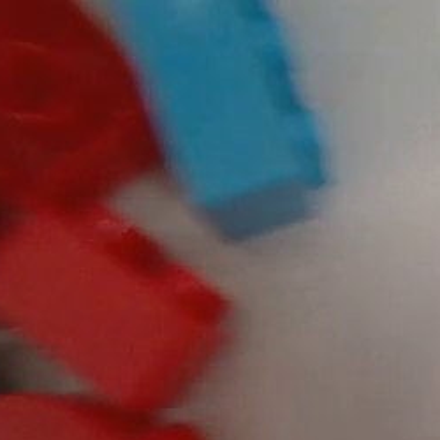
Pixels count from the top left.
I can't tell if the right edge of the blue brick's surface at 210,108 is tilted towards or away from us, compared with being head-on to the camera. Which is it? Towards.
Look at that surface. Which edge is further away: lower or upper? Upper.
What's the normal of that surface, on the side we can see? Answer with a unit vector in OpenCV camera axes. (-0.15, -0.24, -0.96)
